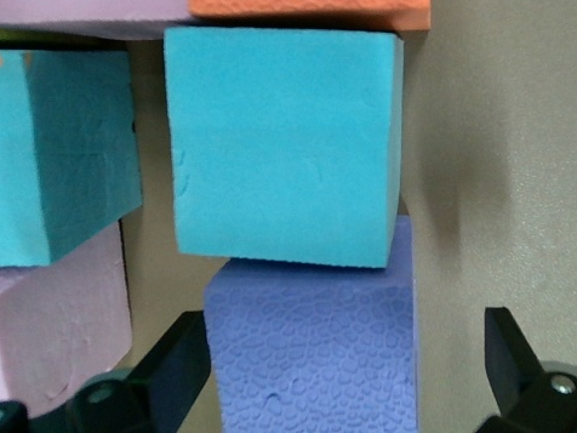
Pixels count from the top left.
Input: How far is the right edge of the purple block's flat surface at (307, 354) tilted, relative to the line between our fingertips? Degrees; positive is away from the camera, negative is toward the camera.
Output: -3
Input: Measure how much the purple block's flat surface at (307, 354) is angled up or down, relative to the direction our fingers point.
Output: 3 degrees down
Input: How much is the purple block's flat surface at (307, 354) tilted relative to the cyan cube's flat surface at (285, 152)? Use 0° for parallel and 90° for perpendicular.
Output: 2 degrees
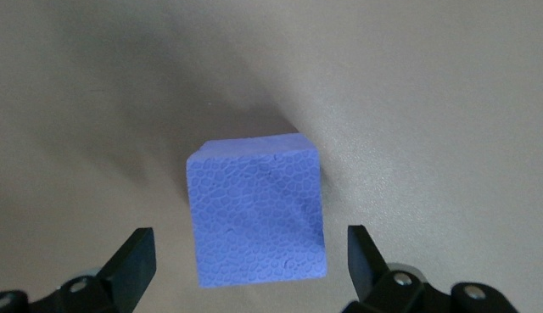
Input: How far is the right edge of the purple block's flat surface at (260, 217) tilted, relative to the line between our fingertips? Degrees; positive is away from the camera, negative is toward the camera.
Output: 0
